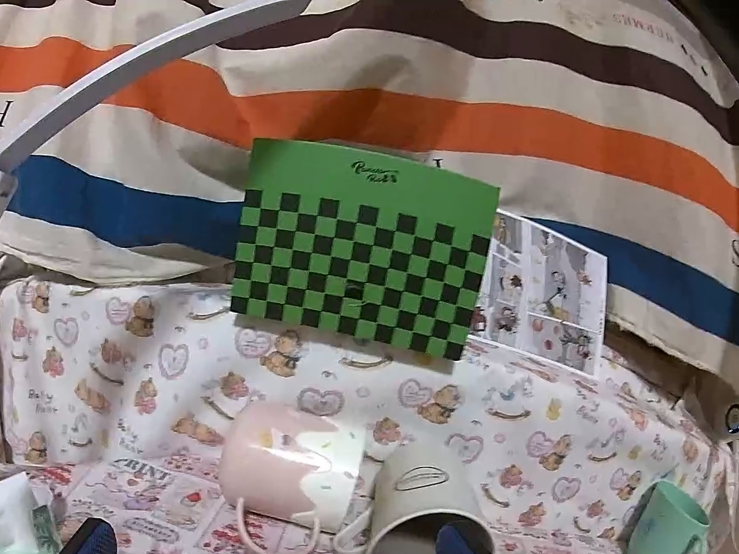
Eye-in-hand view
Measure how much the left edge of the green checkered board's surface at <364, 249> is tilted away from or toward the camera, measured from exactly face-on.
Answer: Toward the camera by 1 deg
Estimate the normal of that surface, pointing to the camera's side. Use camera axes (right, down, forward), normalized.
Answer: [0.03, 0.10, -0.99]
